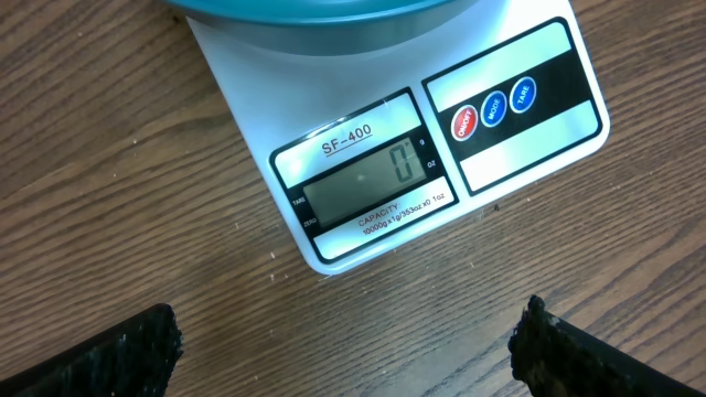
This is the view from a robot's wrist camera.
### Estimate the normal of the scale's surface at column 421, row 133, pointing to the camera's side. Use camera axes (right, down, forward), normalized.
[0.04, 0.11, -0.99]

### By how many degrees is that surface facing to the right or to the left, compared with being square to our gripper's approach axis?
To the right by 3°.

